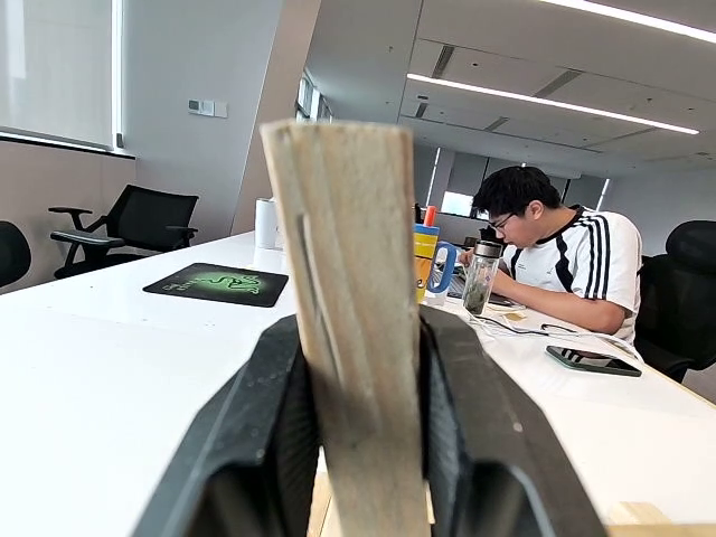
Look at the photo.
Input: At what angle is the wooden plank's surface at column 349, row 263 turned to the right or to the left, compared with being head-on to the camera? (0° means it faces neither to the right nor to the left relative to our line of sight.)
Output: Left by 4 degrees
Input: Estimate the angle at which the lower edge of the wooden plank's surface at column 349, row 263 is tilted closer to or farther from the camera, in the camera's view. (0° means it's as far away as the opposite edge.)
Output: Farther by 6 degrees
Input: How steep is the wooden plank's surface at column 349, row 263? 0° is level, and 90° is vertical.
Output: 86 degrees
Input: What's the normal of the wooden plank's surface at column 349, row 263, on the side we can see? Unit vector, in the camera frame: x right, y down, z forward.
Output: [-0.04, 0.13, -0.99]
